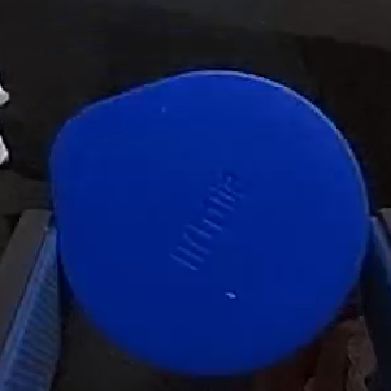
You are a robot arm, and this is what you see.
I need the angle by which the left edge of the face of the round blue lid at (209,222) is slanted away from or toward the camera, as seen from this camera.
3° away
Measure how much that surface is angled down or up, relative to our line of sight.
4° up
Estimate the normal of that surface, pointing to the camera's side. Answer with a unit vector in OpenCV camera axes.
x=-0.06, y=-0.10, z=-0.99
